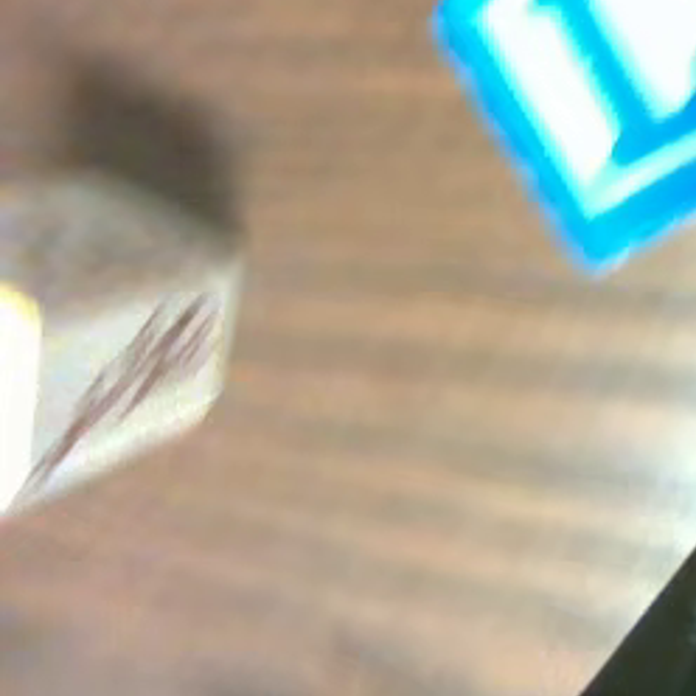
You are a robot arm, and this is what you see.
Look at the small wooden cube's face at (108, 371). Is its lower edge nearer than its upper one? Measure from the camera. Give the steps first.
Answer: Normal (right, down, forward): x=0.76, y=0.44, z=-0.49
Result: No
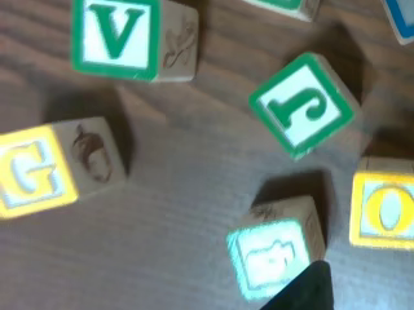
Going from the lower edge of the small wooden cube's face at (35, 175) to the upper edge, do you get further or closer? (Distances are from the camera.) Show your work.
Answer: Normal (right, down, forward): x=-0.38, y=0.19, z=-0.90
Result: Closer
